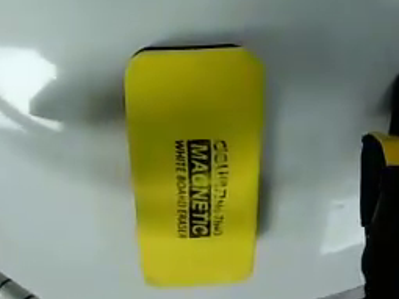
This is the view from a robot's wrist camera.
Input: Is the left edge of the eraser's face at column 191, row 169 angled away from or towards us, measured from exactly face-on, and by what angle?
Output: 3° towards us
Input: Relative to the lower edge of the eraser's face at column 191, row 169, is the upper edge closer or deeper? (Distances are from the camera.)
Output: Closer
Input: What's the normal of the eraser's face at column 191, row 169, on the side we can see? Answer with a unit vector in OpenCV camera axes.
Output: (0.07, 0.38, -0.92)
